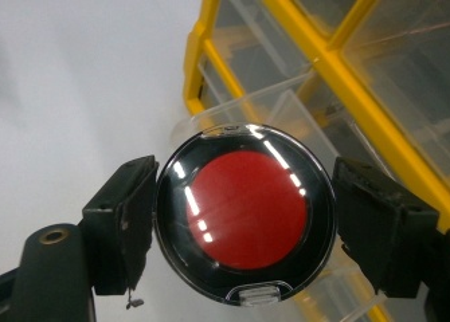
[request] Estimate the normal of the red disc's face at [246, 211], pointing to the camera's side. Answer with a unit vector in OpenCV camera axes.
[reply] [0.03, -0.36, -0.93]
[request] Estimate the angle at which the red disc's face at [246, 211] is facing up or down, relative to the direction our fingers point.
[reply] up by 39 degrees
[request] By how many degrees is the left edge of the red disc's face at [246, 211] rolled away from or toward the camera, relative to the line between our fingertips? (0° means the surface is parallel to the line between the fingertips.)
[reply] 0 degrees
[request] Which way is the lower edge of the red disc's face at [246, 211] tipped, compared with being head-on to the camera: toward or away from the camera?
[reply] toward the camera
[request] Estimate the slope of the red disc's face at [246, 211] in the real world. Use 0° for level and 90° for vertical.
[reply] 12 degrees
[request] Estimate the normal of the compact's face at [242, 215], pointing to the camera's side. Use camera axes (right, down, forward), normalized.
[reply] [0.02, -0.37, -0.93]
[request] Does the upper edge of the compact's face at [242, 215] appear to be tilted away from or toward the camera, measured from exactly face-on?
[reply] away from the camera
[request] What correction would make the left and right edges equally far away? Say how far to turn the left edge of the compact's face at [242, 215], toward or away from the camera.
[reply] turn it away from the camera by 4 degrees
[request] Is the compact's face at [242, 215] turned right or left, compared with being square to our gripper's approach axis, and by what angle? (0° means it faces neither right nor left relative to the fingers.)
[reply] left by 2 degrees
